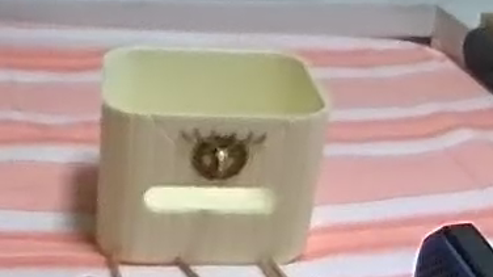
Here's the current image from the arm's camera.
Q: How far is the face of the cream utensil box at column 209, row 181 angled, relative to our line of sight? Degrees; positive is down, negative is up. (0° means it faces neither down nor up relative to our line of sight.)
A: 30
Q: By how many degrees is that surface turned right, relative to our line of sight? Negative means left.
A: 6
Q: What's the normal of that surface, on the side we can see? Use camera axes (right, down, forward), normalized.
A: x=0.14, y=0.45, z=-0.88
